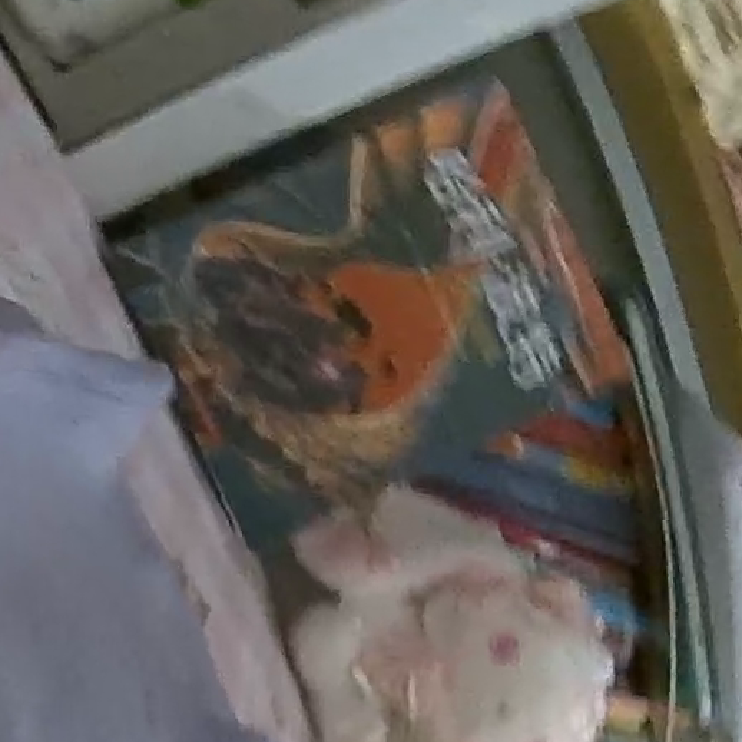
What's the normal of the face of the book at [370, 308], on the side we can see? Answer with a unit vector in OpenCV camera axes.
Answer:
x=0.21, y=-0.02, z=-0.98
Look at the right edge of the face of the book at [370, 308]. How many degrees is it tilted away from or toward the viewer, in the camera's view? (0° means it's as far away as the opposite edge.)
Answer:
12 deg away
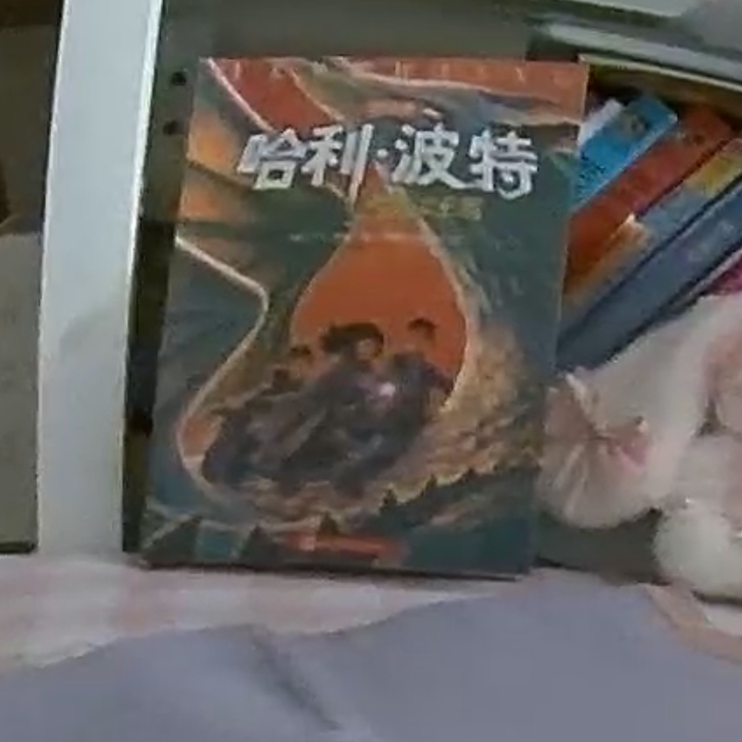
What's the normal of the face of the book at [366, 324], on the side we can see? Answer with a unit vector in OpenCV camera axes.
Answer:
x=-0.16, y=-0.17, z=-0.97
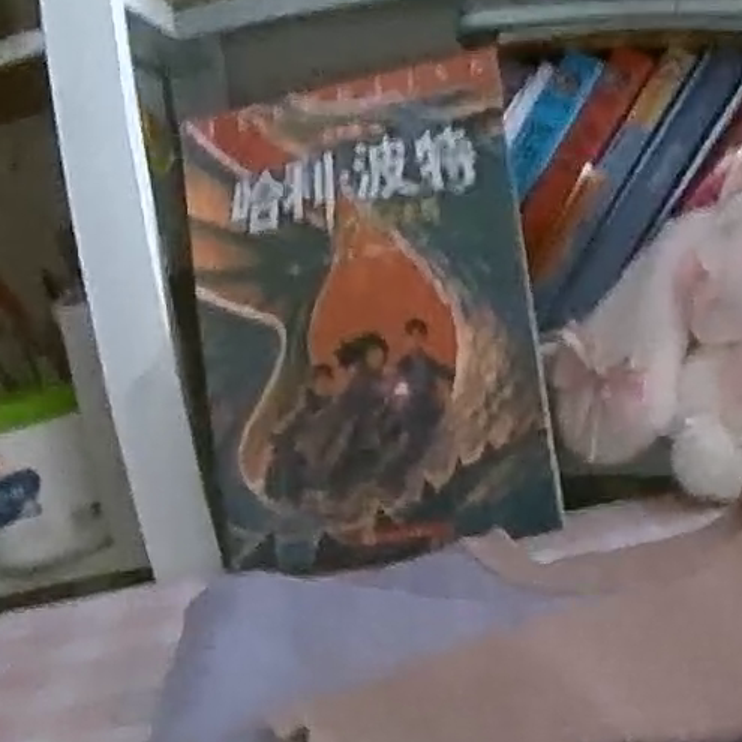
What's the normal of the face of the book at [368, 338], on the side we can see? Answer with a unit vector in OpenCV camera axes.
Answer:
x=-0.32, y=-0.07, z=-0.95
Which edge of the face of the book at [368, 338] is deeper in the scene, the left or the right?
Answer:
Left
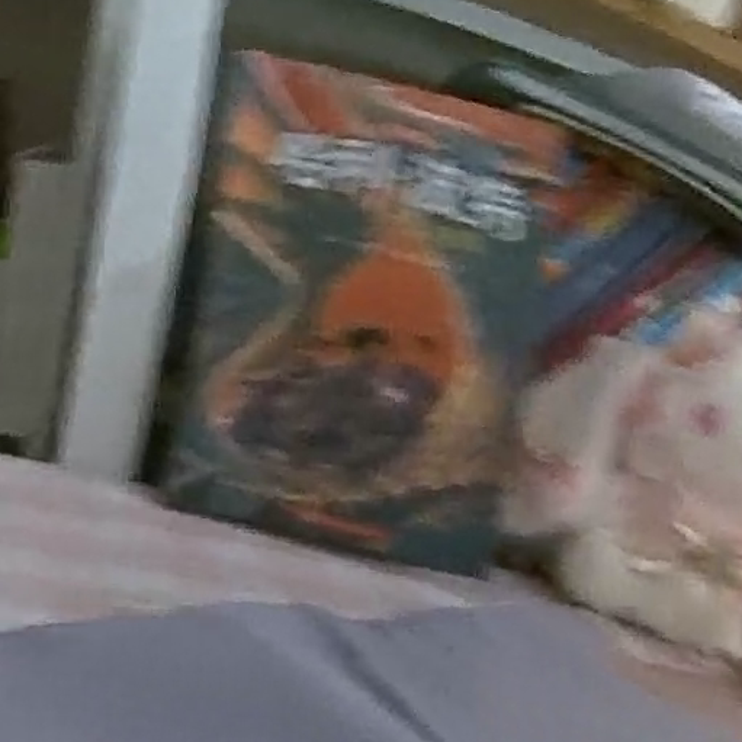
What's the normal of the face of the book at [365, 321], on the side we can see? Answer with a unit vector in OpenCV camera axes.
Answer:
x=0.11, y=-0.09, z=-0.99
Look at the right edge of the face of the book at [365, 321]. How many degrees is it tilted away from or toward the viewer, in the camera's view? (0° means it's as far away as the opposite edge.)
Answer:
6 deg away
